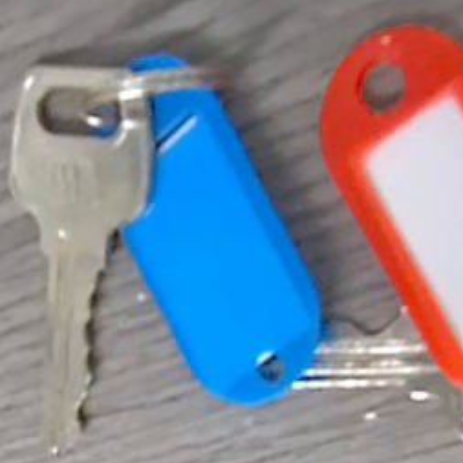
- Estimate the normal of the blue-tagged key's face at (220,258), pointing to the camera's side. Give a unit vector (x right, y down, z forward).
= (-0.34, -0.01, -0.94)
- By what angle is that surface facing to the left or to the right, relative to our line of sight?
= 21° to the left.
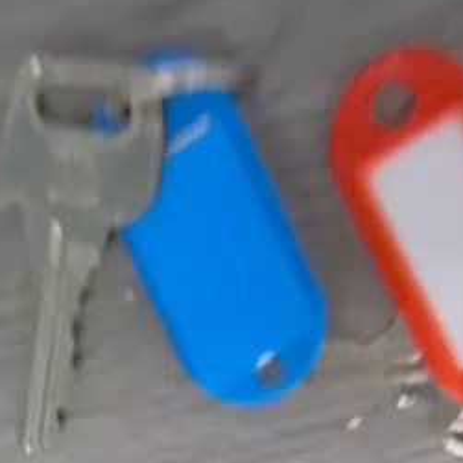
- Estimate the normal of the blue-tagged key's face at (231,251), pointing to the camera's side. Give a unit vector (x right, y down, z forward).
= (-0.13, -0.10, -0.99)
